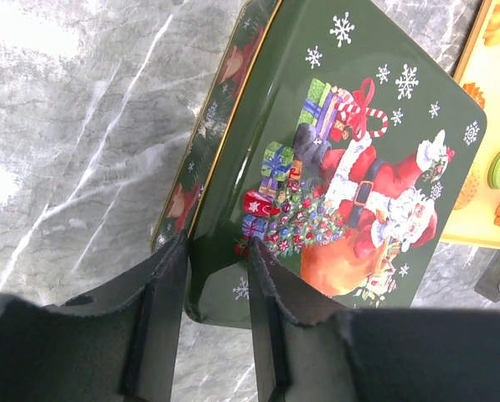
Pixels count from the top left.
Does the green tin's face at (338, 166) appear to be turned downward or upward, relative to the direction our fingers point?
upward
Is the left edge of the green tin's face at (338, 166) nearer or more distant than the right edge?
nearer
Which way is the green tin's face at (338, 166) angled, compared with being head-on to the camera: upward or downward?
downward
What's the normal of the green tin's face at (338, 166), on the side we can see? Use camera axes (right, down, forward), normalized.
x=0.49, y=0.24, z=-0.84
